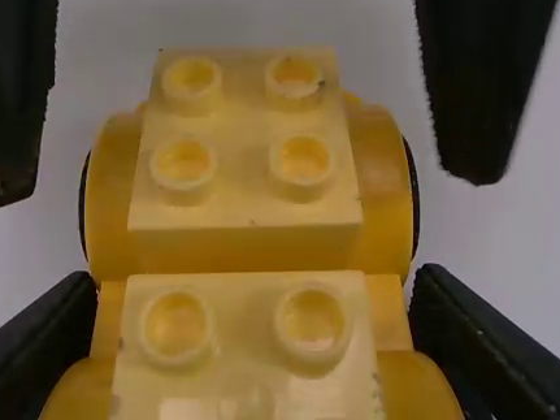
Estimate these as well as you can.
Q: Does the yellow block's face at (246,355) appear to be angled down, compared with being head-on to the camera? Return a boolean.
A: False
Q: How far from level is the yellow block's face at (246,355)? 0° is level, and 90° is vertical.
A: 0 deg.
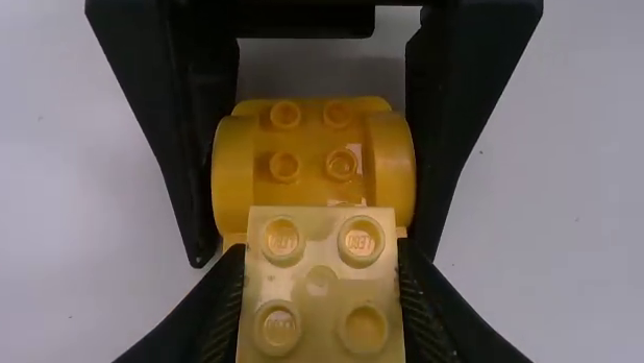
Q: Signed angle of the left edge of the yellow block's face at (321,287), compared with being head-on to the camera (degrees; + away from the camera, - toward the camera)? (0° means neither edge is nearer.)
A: 1
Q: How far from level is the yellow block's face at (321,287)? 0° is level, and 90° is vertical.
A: 5 deg.
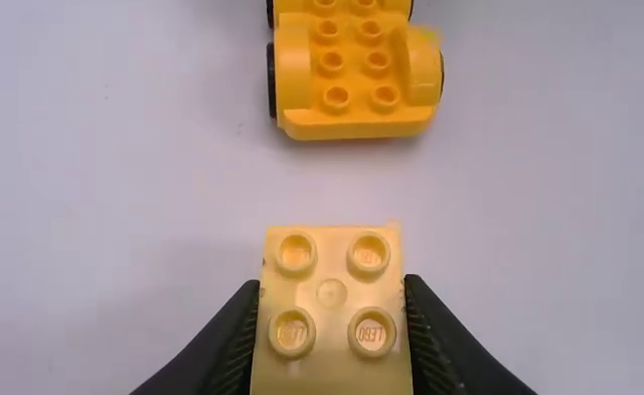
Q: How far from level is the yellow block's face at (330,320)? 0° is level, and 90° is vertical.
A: 3 deg.
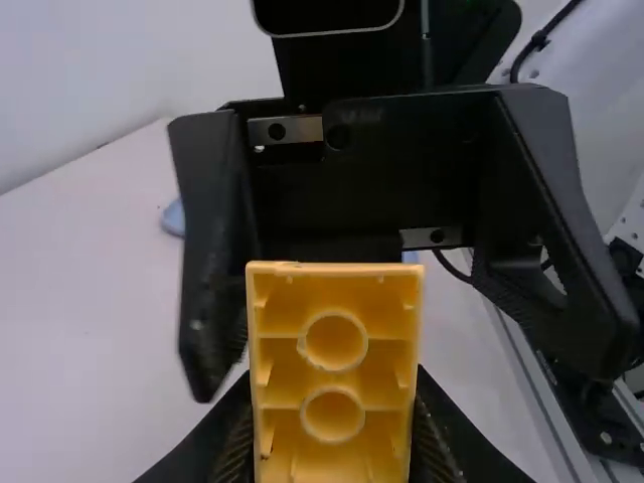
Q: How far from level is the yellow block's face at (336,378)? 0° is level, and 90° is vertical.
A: 69 deg.
